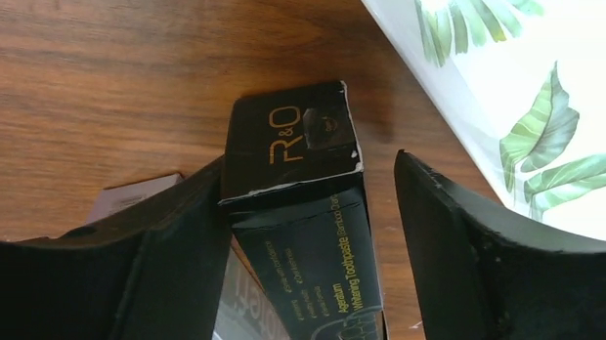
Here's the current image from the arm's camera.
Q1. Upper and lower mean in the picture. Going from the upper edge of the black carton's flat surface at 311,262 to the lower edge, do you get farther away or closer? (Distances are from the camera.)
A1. farther away

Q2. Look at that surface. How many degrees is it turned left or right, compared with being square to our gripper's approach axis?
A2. right by 6°

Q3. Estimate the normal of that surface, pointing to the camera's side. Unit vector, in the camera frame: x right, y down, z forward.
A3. x=0.06, y=0.70, z=-0.71

